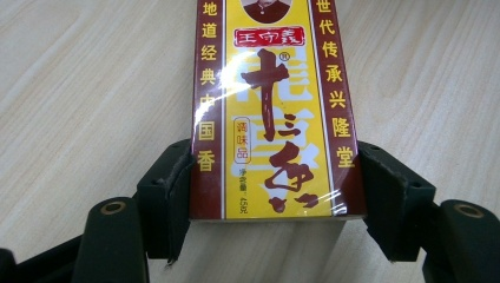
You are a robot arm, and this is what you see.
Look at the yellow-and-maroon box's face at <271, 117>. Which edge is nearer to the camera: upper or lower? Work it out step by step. Normal (right, down, forward): [-0.02, -0.30, -0.96]
Result: the lower edge
